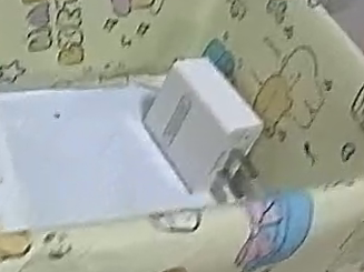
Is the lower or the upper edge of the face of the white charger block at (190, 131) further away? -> lower
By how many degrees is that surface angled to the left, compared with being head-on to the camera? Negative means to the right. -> 42
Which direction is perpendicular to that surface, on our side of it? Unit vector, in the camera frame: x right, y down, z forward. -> x=-0.67, y=0.11, z=-0.73
